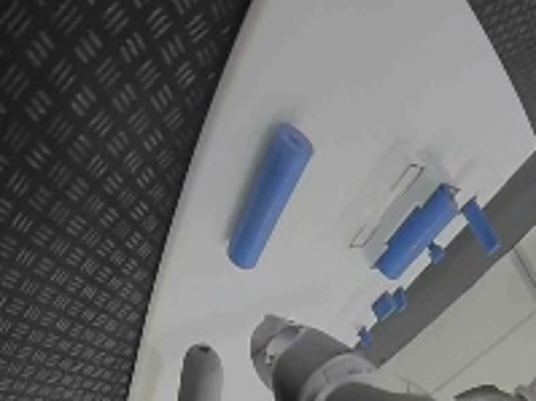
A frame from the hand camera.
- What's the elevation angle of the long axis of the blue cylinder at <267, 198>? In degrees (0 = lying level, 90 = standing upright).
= 0°.
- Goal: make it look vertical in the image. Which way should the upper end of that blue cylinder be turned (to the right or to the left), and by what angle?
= Turn it left by 25°.
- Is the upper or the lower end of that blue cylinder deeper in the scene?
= Lower.
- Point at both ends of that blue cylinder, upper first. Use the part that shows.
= <299, 131> and <237, 265>
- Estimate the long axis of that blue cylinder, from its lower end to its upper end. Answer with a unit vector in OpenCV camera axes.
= (0.43, -0.75, -0.50)
